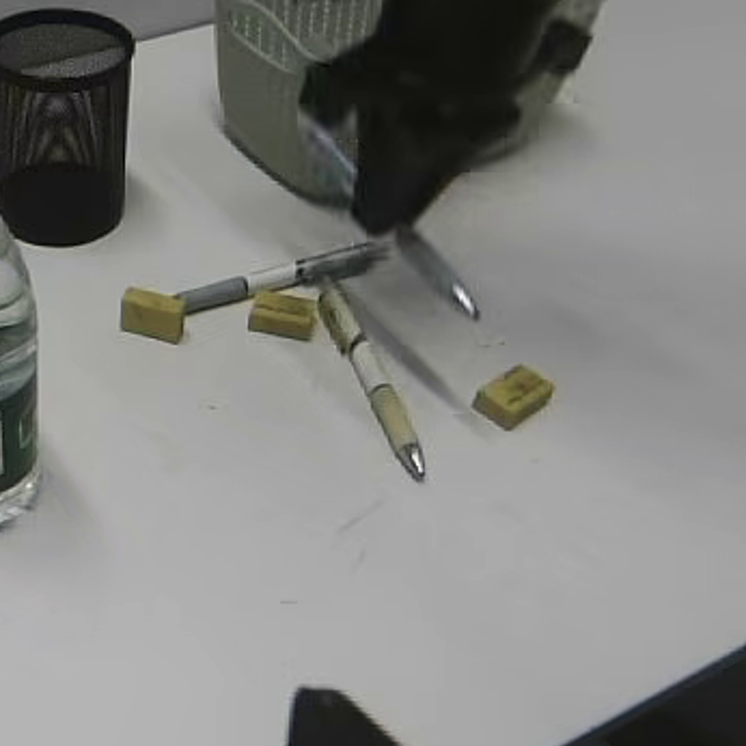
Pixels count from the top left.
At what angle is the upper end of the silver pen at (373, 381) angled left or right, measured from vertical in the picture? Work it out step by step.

Ends: upper (322, 285); lower (425, 478)
Result: 28° left

